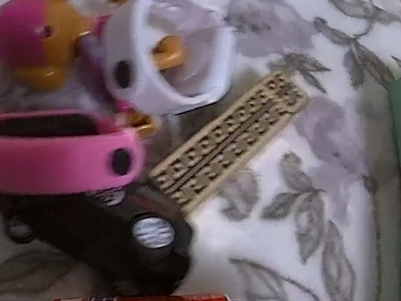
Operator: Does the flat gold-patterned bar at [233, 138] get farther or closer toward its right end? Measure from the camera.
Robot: Farther.
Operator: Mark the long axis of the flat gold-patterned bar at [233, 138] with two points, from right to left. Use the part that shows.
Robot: [298, 78] and [166, 198]
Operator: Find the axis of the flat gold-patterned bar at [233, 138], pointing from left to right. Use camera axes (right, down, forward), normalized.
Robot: [0.67, -0.58, 0.46]
